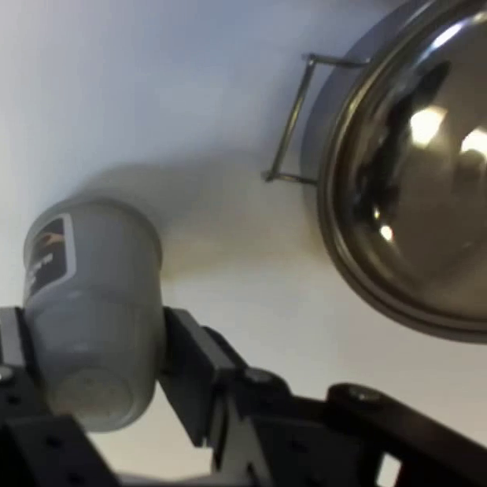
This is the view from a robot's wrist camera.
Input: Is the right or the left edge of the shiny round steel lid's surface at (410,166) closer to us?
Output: Left.
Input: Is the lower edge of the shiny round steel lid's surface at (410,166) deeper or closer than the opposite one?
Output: Deeper.
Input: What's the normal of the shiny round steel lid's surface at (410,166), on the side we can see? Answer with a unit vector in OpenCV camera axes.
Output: (0.23, 0.46, -0.86)
